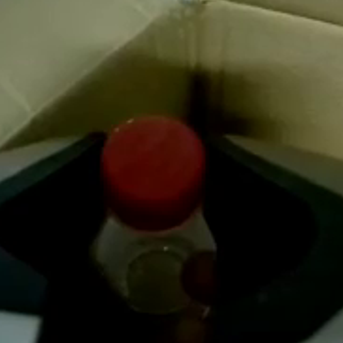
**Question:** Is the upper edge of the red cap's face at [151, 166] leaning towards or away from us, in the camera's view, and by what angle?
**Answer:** Away from us by 16 degrees.

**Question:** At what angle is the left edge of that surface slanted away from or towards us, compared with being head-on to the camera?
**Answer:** Away from us by 3 degrees.

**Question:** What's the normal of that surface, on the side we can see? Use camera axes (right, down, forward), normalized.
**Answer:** (0.01, -0.27, -0.96)

